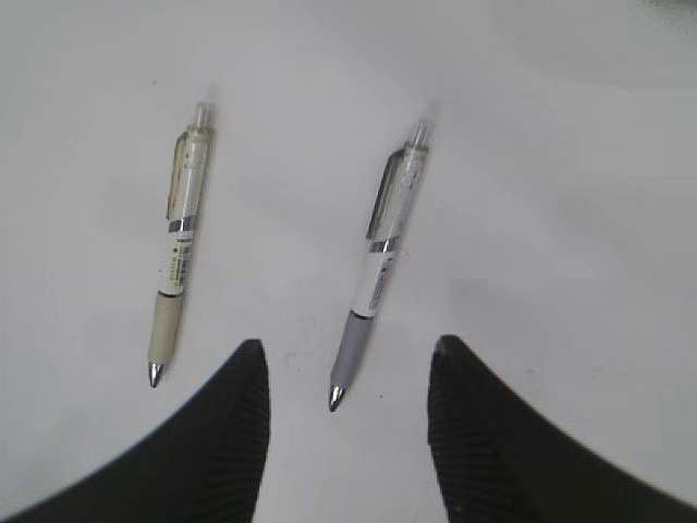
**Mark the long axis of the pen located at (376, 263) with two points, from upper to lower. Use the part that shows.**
(418, 118) and (334, 412)

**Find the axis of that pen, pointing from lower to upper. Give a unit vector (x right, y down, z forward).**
(0.25, -0.93, -0.27)

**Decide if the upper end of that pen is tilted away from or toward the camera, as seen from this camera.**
Toward the camera

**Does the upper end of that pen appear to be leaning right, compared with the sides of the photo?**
Yep

